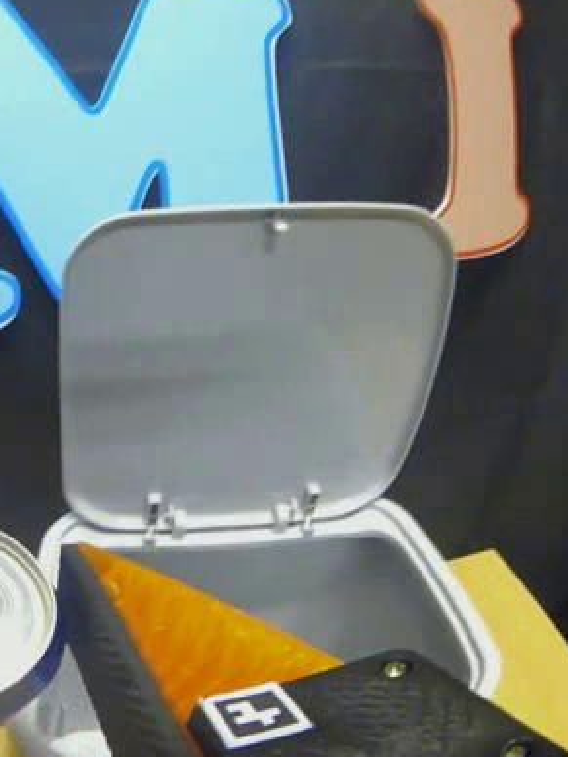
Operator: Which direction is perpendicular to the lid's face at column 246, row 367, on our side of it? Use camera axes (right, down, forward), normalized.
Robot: [0.25, 0.49, -0.84]
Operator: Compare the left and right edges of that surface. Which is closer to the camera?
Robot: left
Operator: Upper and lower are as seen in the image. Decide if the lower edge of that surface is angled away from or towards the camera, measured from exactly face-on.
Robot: away
